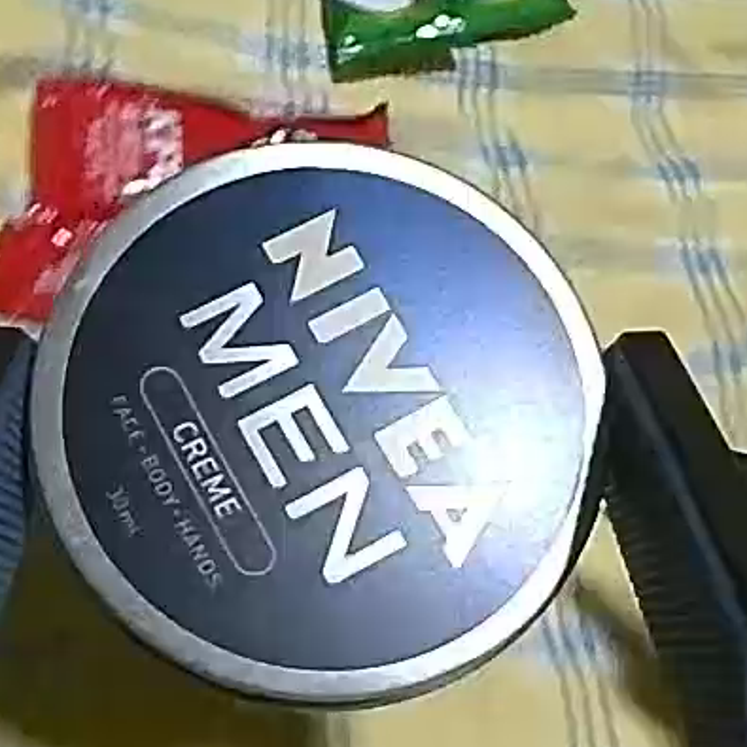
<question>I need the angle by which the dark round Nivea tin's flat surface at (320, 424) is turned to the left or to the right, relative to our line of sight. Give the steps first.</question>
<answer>Normal (right, down, forward): (0.08, -0.24, -0.97)
Result: to the right by 2 degrees</answer>
